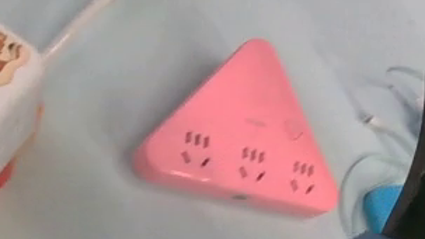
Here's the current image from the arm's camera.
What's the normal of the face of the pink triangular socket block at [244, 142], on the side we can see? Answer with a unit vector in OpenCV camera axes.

[0.37, -0.34, -0.86]

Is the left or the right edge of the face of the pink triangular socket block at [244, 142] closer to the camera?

The left edge

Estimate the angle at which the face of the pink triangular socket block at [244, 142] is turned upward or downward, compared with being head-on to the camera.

Upward by 20 degrees

